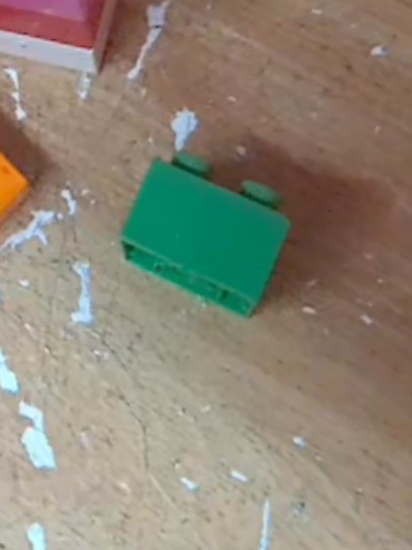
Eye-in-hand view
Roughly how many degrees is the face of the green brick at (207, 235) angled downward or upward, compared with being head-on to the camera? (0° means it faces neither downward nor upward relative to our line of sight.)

Upward by 12°

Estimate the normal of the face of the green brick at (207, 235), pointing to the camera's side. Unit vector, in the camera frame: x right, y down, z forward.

(0.03, -0.18, -0.98)

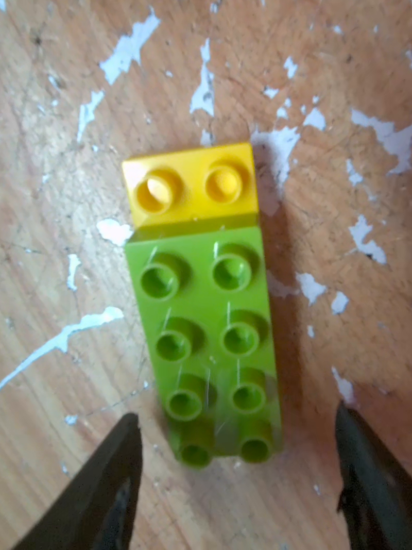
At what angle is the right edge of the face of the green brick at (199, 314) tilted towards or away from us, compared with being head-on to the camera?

Towards us by 6°

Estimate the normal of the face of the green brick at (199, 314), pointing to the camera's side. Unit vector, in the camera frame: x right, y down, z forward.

(-0.08, 0.39, -0.92)

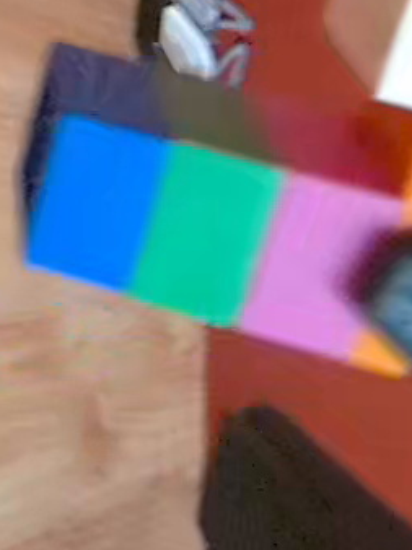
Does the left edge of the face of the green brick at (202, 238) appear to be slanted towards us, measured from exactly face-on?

Yes

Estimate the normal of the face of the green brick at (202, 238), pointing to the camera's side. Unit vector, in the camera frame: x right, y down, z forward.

(0.13, 0.56, -0.82)

